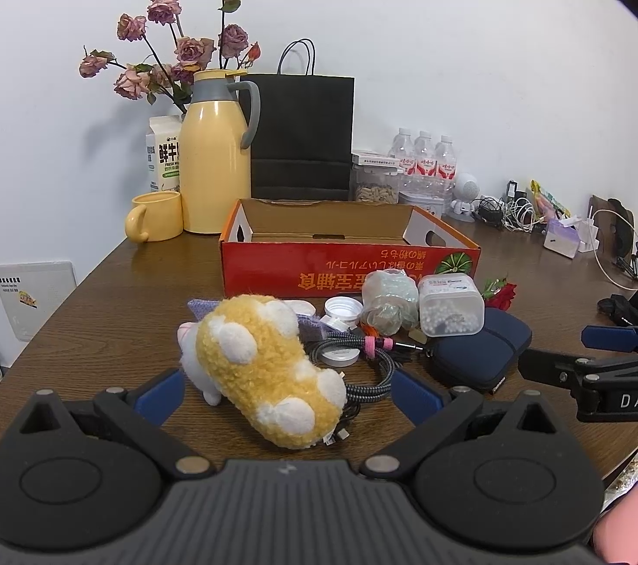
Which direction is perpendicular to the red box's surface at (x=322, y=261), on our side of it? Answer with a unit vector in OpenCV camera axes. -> (0.14, 0.49, -0.86)
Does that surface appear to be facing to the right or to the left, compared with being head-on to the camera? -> right
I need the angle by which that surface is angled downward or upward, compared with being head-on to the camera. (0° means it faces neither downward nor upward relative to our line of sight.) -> down by 26 degrees
